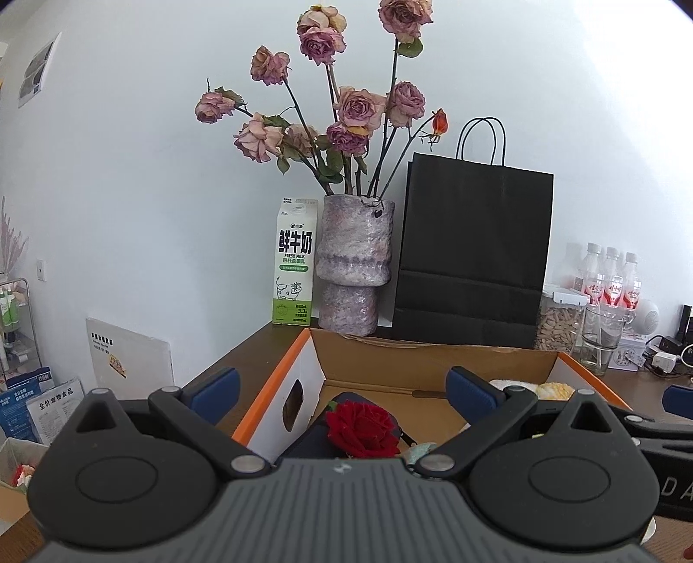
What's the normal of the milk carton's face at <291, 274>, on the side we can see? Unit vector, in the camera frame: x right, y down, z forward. [0.07, 0.16, -0.98]
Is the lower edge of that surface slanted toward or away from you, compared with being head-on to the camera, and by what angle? Away by 8 degrees.
